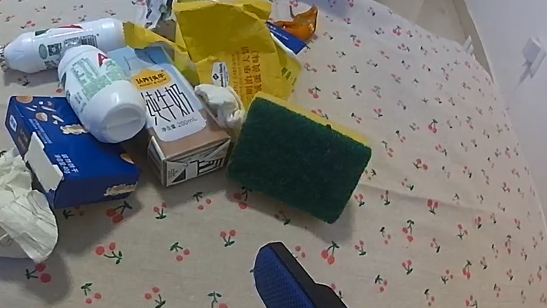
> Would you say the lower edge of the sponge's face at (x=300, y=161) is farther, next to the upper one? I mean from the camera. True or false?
True.
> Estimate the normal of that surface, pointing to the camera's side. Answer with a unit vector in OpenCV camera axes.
(-0.06, 0.35, -0.93)
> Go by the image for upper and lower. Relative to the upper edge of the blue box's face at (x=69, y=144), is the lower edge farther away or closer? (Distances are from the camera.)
Closer.
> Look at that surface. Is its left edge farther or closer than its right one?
Closer.
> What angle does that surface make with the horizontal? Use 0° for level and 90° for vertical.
29°.
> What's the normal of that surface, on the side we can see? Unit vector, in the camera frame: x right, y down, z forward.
(0.51, -0.78, -0.35)
